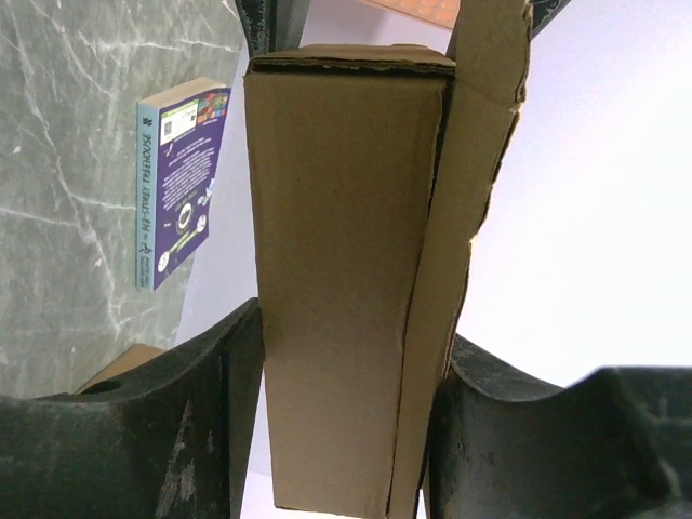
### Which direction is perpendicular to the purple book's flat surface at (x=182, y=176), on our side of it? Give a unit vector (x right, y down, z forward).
x=0.95, y=0.32, z=0.01

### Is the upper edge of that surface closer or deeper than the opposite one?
closer

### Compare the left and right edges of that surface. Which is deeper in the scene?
the right edge

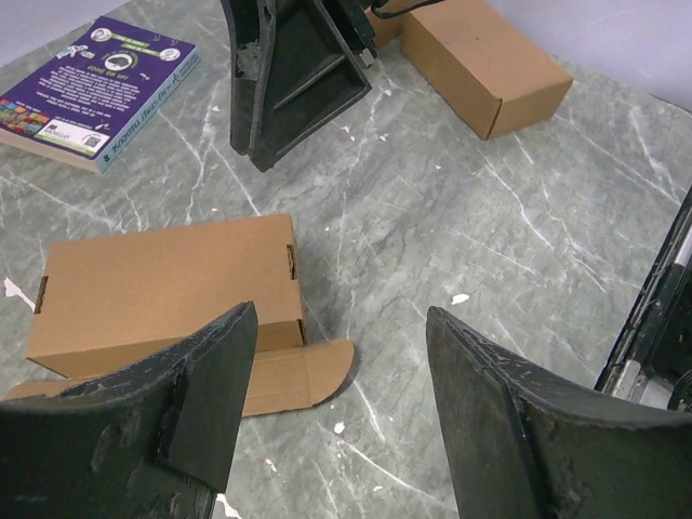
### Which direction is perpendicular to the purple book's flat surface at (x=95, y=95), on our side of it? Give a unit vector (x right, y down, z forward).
x=0.06, y=-0.50, z=-0.86

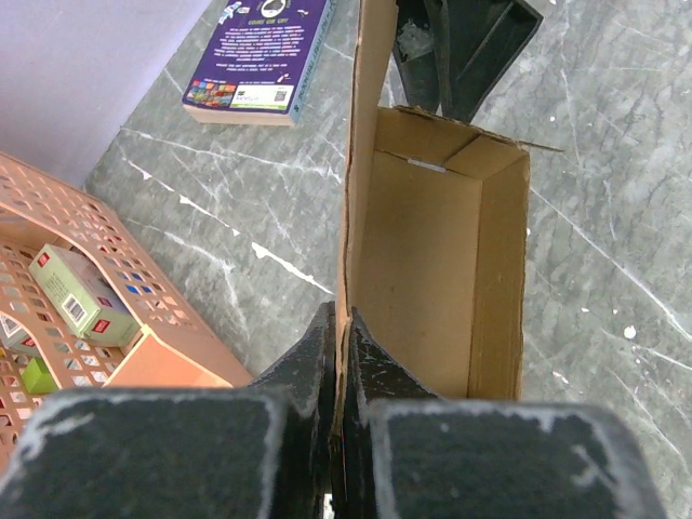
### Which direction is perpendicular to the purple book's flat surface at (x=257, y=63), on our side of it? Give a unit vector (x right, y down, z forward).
x=-0.29, y=-0.30, z=-0.91

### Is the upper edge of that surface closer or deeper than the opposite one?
deeper

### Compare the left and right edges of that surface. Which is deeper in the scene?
the left edge

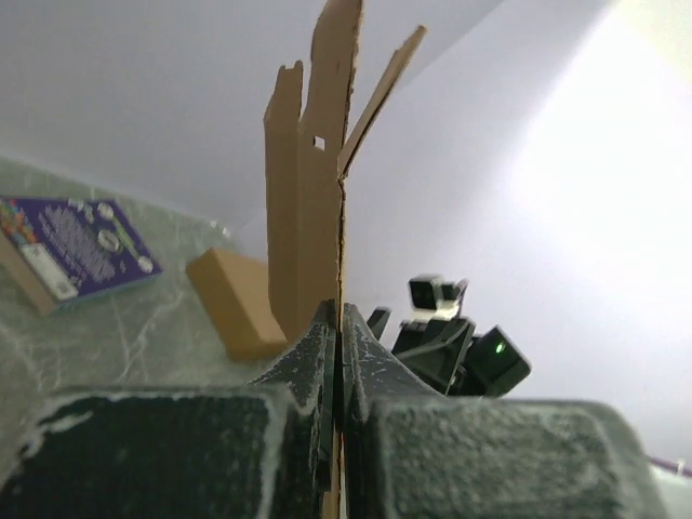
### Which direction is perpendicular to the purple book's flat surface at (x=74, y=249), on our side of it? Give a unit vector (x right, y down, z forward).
x=0.79, y=-0.58, z=-0.19

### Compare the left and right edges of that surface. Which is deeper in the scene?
the right edge

